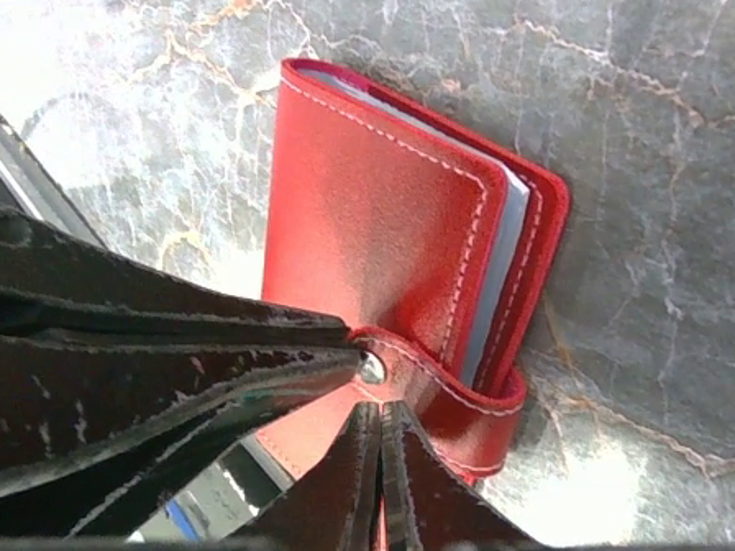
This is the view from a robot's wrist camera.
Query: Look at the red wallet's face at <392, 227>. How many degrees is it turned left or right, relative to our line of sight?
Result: Left by 47°
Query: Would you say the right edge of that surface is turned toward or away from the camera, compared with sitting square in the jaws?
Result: Toward
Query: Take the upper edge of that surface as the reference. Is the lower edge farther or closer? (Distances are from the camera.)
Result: Farther
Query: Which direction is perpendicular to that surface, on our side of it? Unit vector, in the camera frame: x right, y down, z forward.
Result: [-0.75, 0.20, -0.63]
